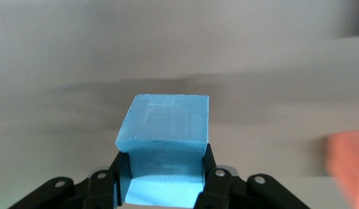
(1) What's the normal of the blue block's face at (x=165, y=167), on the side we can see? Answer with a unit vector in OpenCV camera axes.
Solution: x=-0.08, y=0.50, z=-0.86
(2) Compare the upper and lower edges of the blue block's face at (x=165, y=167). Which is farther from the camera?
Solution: lower
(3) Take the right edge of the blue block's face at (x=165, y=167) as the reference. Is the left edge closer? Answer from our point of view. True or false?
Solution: false
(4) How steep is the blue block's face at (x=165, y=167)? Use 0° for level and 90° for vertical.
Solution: 3 deg
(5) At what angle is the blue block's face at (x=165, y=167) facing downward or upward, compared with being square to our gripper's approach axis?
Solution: 16 deg down
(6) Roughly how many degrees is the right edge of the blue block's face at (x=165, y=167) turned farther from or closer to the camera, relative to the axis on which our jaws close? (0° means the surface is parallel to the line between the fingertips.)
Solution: 5 deg closer
